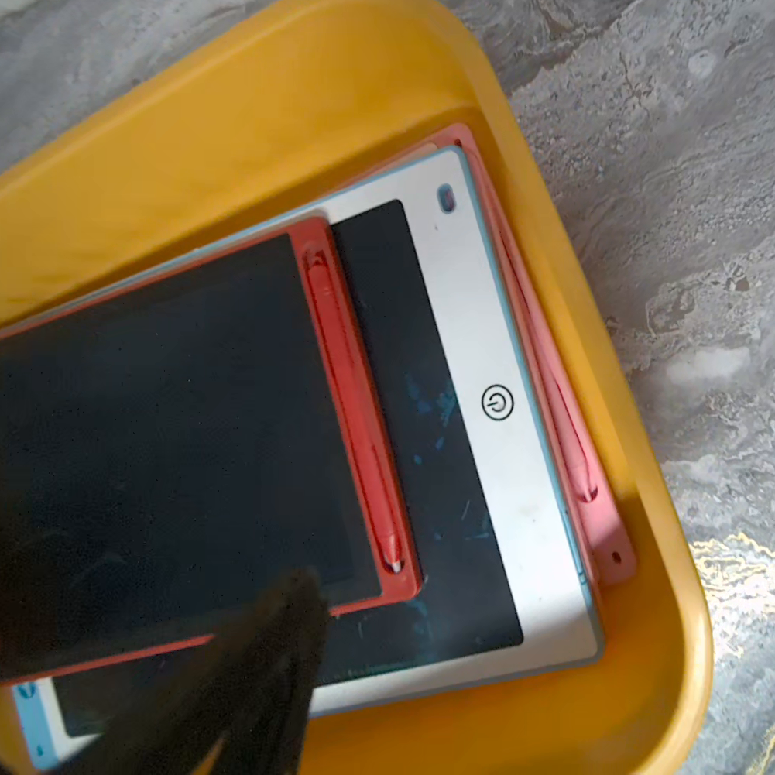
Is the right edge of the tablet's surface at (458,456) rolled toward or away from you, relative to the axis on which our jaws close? toward
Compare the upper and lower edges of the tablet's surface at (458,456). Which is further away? lower
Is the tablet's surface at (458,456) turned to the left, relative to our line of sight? yes
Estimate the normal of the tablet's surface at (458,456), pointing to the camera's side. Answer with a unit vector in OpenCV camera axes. [-0.53, 0.15, -0.84]
